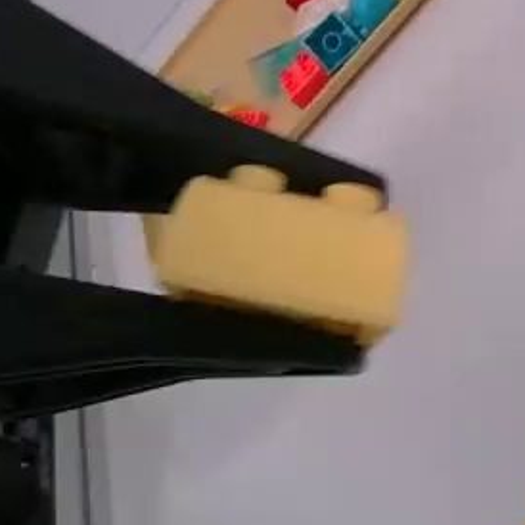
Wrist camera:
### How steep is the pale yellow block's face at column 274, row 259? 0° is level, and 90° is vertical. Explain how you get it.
Normal (right, down, forward): (-0.04, -0.19, -0.98)
Up: (-0.72, -0.39, -0.57)
Result: 49°

